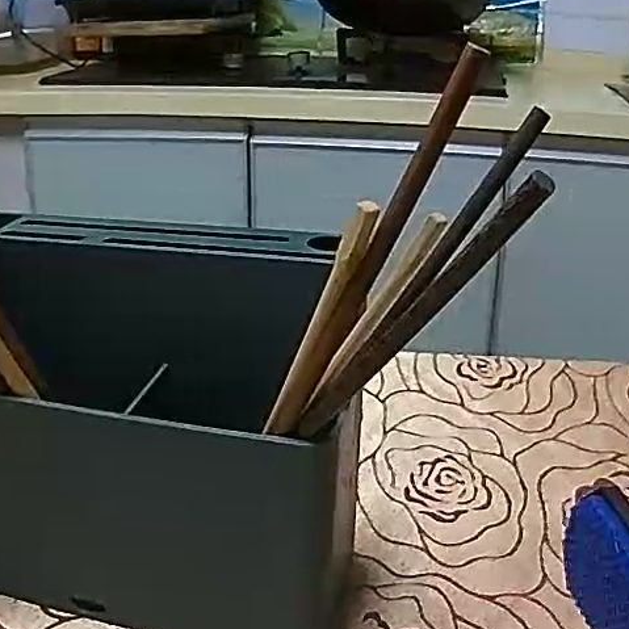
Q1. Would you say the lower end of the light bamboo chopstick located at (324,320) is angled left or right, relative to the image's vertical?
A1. left

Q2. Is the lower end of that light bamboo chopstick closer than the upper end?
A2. no

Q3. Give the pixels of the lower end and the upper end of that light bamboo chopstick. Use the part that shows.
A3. (277,438) and (369,200)

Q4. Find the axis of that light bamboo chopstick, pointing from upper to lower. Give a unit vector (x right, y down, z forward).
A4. [-0.30, 0.80, 0.53]

